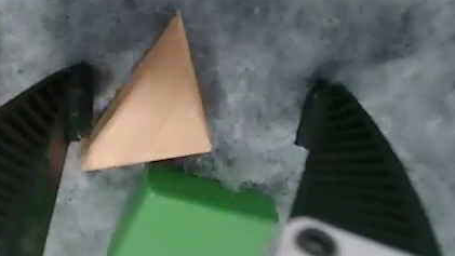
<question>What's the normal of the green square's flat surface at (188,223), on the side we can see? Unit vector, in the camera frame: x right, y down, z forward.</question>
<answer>[0.15, 0.66, -0.73]</answer>
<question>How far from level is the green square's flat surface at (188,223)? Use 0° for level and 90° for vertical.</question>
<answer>2 deg</answer>
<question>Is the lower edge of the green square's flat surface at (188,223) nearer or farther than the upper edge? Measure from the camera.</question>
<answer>farther</answer>
